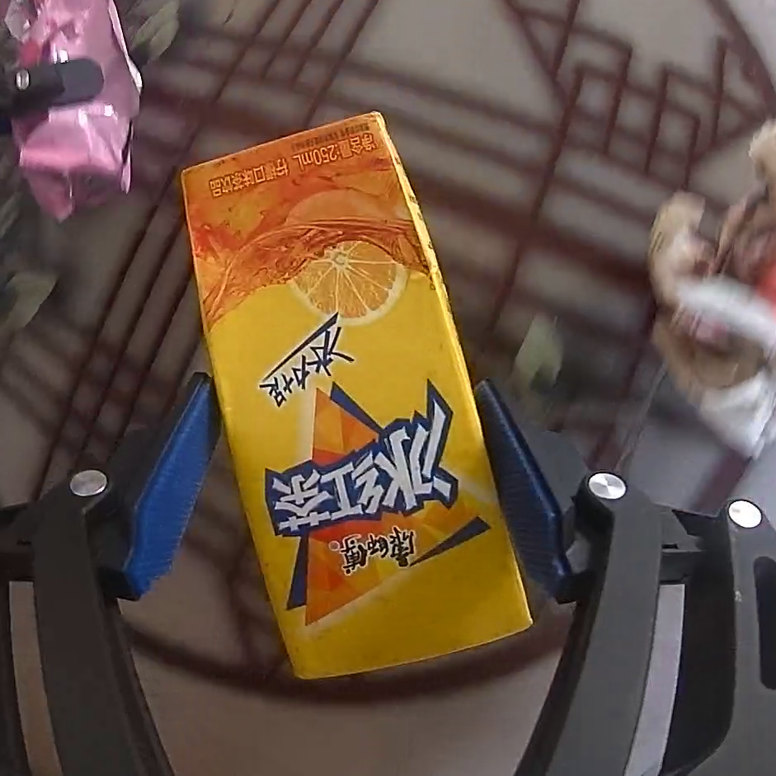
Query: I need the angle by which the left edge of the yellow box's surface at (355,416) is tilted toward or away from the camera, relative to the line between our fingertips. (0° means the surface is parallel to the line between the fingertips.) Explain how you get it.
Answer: Normal (right, down, forward): x=-0.06, y=-0.06, z=-1.00
Line between the fingertips: x=1.00, y=-0.01, z=0.09
Result: Away by 8 degrees
